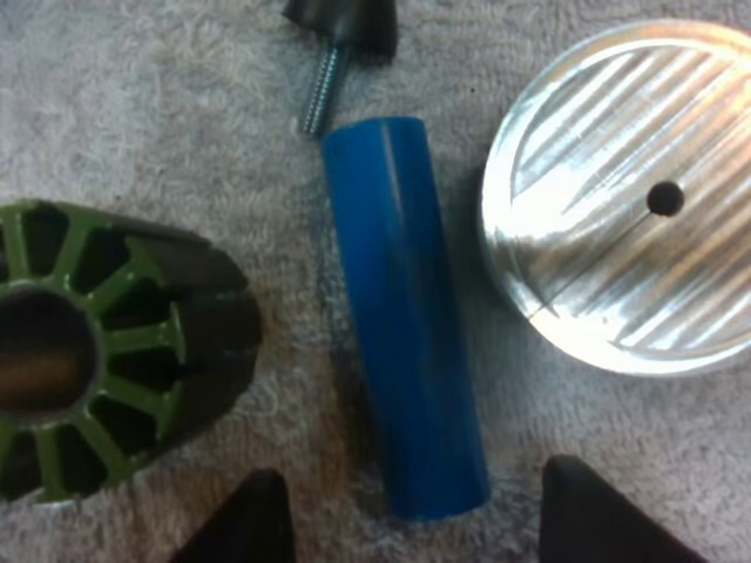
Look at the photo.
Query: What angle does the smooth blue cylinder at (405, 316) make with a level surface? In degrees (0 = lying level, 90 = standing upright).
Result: 2 deg
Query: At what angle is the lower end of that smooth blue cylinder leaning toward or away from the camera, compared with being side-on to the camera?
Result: 5 deg away from the camera
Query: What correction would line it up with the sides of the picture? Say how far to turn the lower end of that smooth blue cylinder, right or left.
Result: Turn it 10 deg left
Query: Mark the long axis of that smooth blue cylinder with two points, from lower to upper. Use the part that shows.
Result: (439, 518) and (371, 120)
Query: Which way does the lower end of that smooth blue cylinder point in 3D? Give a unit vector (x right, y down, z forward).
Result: x=0.17, y=0.99, z=0.02
